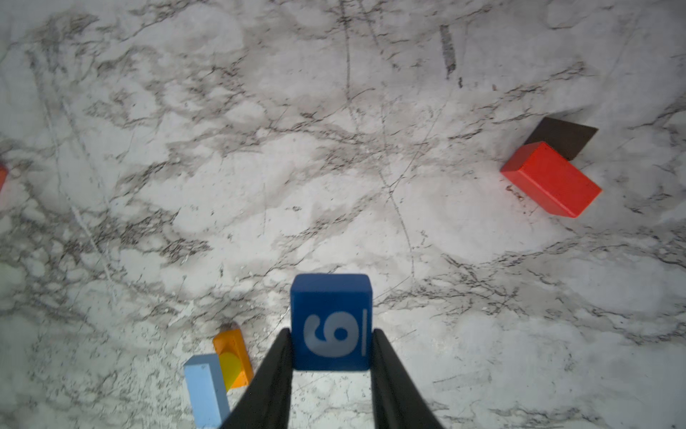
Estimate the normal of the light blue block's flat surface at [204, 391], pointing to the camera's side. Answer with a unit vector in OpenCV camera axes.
[-0.11, 0.11, -0.99]
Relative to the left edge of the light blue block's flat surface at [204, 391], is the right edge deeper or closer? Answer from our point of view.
Closer.
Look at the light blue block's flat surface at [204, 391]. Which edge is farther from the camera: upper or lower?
The lower edge.
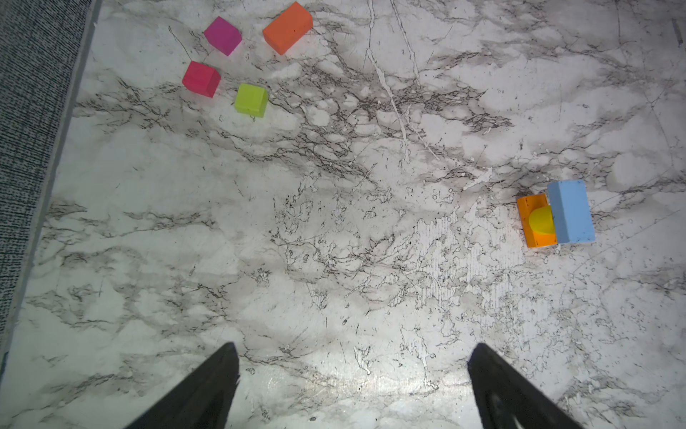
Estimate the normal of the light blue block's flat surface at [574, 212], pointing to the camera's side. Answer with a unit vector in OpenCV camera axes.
[0.02, -0.18, -0.98]
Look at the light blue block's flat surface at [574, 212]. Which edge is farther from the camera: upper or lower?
The upper edge.
